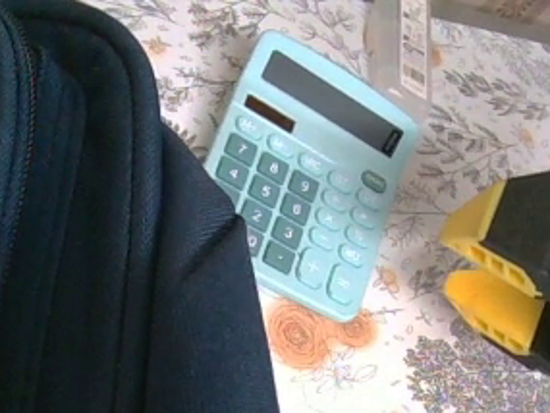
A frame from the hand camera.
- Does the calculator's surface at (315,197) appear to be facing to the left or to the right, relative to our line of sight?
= right
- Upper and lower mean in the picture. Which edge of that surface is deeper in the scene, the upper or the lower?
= upper
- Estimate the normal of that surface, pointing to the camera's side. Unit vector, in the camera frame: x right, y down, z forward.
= (0.45, -0.42, -0.79)
